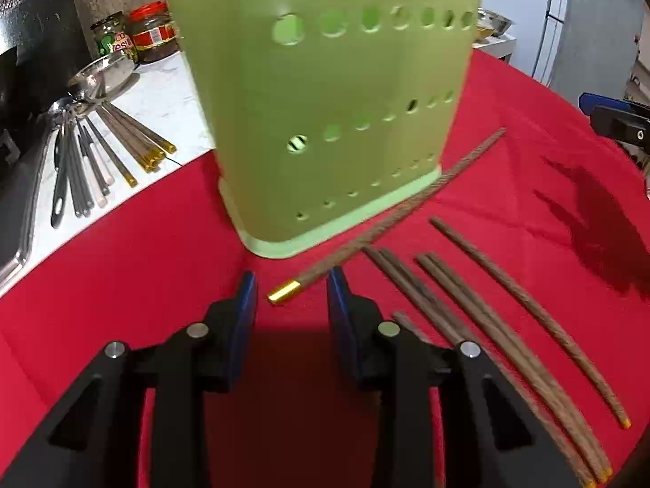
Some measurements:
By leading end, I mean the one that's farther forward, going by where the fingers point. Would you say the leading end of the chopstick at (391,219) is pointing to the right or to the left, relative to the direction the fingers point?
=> Right
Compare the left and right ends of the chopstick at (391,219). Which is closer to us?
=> Left
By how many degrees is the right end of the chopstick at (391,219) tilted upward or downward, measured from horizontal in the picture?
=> 36° up
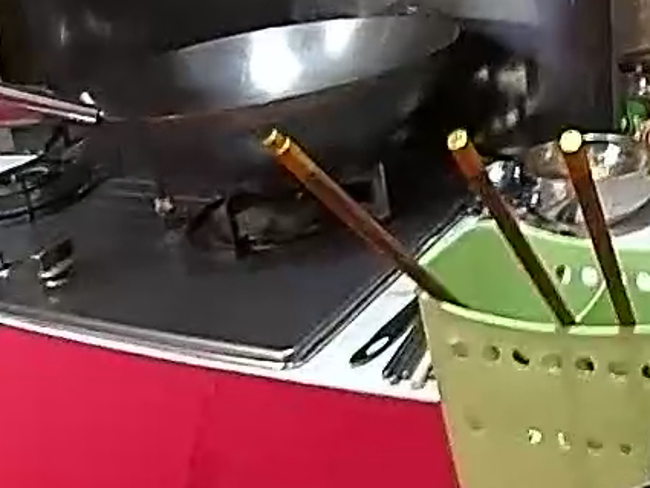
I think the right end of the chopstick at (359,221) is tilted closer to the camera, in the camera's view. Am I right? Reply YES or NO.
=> NO
